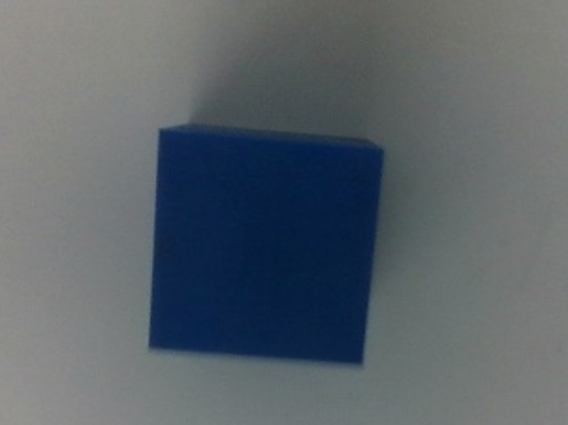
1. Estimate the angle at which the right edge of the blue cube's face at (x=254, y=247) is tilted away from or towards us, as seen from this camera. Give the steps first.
Normal (right, down, forward): [-0.04, 0.07, -1.00]
Result: Towards by 4 degrees.
